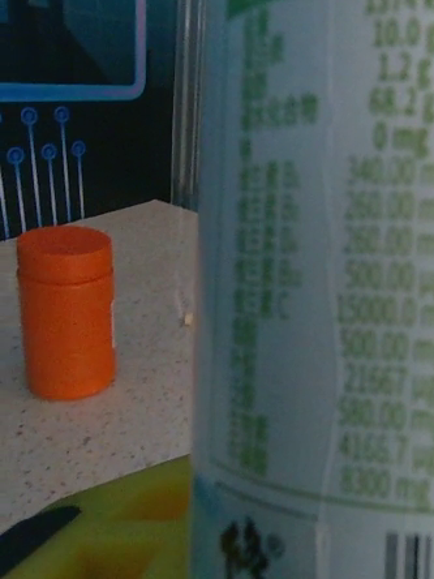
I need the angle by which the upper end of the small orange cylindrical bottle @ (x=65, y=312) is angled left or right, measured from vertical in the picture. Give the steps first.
Ends: upper (x=60, y=226); lower (x=71, y=399)
Result: 4 degrees left.

